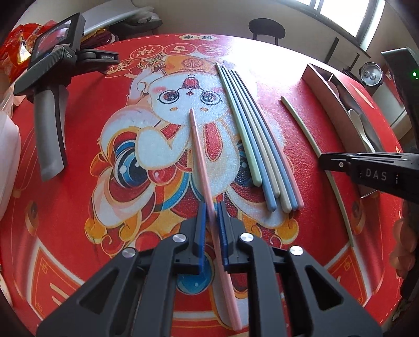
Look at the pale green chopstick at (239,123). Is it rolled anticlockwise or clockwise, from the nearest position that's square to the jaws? anticlockwise
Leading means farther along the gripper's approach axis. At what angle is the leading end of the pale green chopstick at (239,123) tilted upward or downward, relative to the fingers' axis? 47° up
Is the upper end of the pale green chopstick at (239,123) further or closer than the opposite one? further
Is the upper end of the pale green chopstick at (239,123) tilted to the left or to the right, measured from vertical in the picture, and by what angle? 19° left
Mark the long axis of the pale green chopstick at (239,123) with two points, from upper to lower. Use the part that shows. (216,62) and (258,186)
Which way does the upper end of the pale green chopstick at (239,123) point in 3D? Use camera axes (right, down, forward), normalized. x=-0.14, y=-0.88, z=0.45
